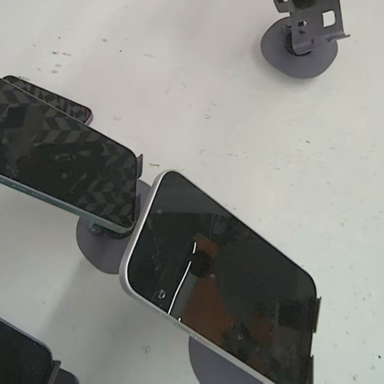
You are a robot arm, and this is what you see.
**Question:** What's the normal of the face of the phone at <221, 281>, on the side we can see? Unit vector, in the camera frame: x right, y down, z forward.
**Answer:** (0.60, -0.15, -0.79)

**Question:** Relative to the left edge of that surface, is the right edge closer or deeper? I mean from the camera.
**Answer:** Deeper.

